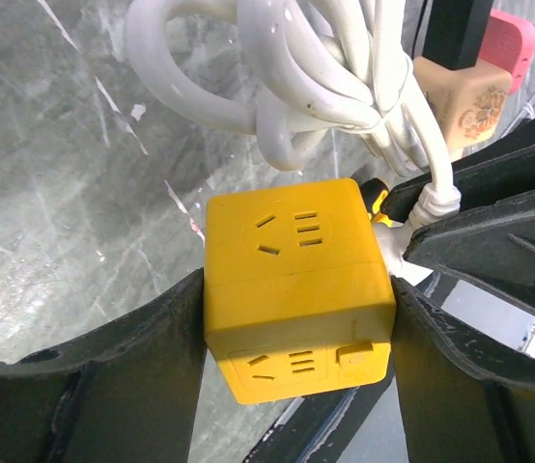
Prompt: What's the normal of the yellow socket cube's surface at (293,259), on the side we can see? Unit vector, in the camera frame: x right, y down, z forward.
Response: [-0.13, -0.66, -0.74]

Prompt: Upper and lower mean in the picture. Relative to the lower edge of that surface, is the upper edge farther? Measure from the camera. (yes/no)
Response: yes

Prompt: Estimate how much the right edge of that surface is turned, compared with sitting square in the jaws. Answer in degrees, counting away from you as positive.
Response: -2

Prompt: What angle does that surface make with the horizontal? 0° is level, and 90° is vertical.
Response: 71°

